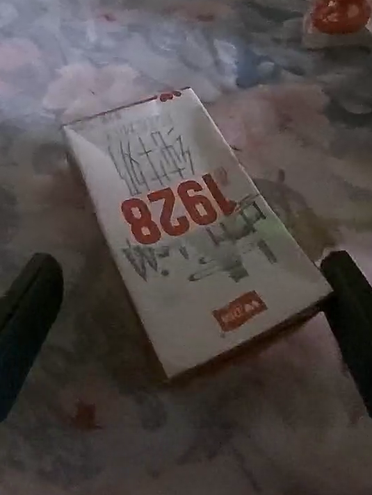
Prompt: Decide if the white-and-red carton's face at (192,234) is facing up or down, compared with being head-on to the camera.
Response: Up.

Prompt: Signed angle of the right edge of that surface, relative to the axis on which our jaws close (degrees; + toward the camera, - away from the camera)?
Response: 0

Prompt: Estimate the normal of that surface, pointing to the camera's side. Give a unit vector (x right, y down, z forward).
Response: x=0.01, y=-0.43, z=-0.90

